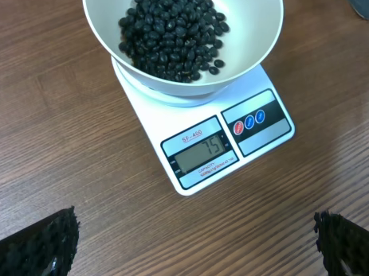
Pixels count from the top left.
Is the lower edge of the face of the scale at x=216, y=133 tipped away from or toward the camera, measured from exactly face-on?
toward
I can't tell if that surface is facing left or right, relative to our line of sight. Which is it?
right
